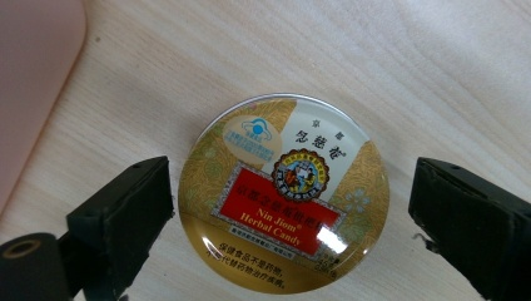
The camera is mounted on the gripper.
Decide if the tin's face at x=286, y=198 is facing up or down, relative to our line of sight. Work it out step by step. Normal (right, down, forward): x=0.00, y=0.23, z=-0.97
Result: down
